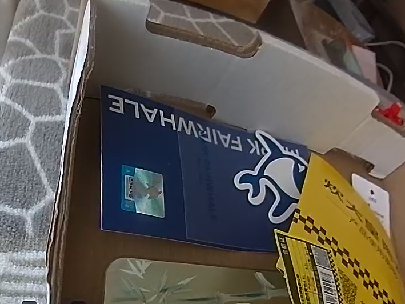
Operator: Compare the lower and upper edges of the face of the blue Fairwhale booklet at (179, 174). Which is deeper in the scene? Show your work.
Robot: Normal (right, down, forward): [0.54, -0.47, -0.70]
Result: upper
